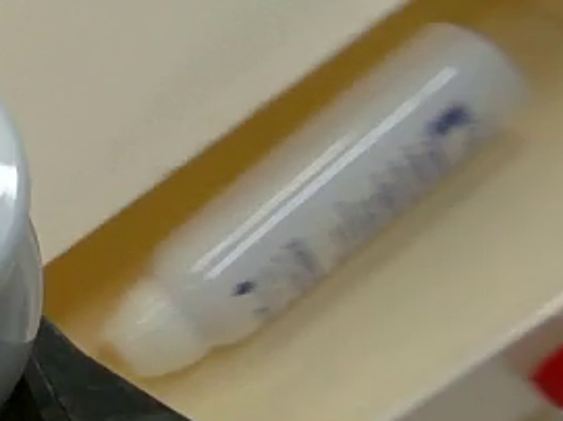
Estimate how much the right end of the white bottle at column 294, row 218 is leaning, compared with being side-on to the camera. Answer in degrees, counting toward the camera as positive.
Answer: -12
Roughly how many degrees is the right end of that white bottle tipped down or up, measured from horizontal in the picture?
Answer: 39° up
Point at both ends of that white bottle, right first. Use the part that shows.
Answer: column 498, row 50 and column 122, row 359
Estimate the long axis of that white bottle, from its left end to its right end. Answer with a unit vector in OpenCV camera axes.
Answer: [0.73, -0.66, 0.19]
